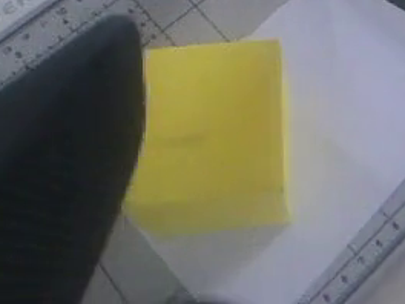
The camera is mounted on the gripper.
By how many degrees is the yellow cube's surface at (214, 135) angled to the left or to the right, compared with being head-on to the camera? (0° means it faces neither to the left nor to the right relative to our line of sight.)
To the left by 9°

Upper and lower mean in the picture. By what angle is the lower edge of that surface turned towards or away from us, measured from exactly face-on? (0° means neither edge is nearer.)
Towards us by 16°

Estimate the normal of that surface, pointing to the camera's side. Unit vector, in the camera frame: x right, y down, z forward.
(-0.16, -0.26, -0.95)

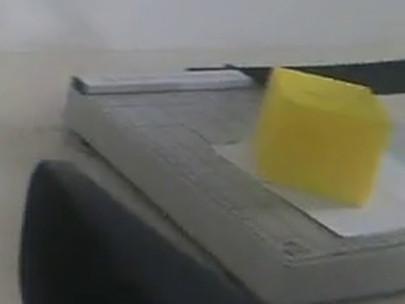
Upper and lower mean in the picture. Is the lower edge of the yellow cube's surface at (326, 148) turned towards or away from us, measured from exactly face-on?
Away from us

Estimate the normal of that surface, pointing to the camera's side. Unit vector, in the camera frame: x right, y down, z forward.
(0.04, 0.45, -0.89)

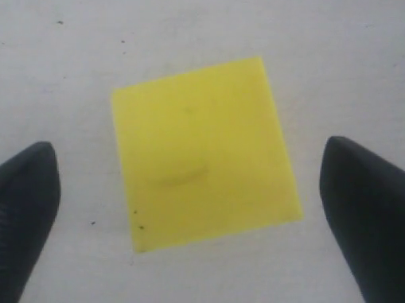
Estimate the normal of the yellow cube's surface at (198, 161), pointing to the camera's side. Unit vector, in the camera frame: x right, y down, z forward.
(-0.07, -0.14, -0.99)

